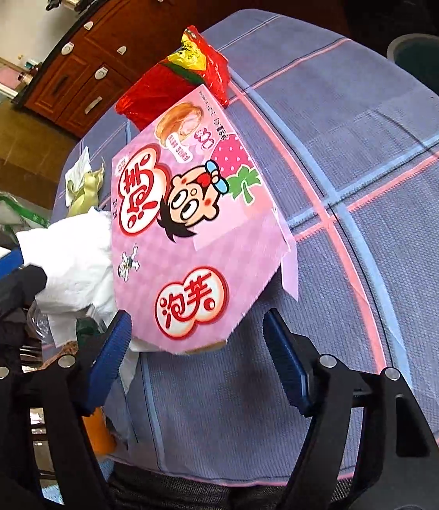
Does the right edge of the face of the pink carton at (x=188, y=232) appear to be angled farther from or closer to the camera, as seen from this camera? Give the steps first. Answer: Normal (right, down, forward): x=-0.50, y=-0.26, z=-0.83
Result: closer
